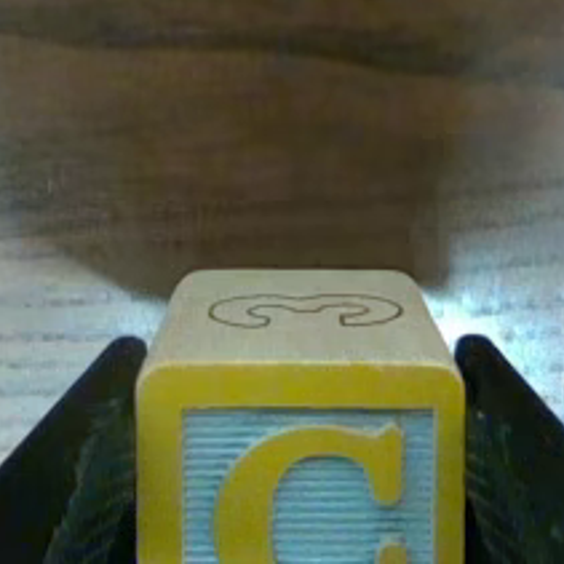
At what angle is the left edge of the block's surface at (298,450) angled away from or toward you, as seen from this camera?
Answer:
toward me by 2°
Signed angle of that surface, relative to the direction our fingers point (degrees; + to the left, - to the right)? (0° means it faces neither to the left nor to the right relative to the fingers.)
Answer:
-1
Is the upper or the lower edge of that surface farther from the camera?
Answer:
the lower edge
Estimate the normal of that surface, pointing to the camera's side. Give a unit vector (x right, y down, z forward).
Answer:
[0.01, 0.25, -0.97]
